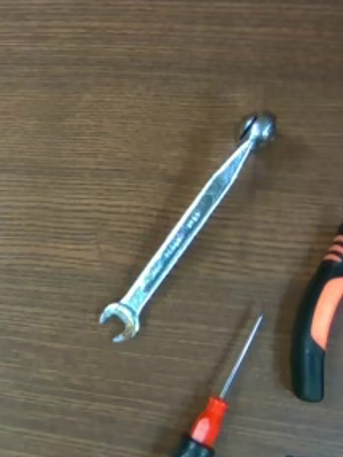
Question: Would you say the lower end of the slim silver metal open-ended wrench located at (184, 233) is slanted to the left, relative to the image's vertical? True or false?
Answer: true

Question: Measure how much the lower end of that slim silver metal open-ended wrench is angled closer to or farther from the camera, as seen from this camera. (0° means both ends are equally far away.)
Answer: 1° closer to the camera

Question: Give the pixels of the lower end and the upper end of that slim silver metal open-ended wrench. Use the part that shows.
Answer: (108, 337) and (269, 116)

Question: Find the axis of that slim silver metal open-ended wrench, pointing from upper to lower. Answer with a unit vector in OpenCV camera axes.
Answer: x=-0.57, y=0.82, z=-0.01

